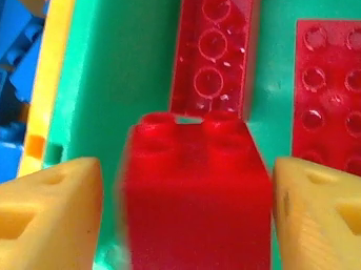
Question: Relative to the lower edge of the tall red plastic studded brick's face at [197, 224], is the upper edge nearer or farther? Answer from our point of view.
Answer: Nearer

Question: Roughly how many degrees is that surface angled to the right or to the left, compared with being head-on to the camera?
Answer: 2° left

